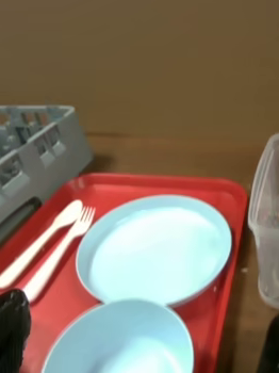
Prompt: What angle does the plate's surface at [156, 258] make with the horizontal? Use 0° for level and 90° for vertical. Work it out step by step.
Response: Normal (right, down, forward): x=-0.19, y=-0.81, z=-0.55
Up: x=-0.21, y=-0.78, z=-0.58
Result: 3°.

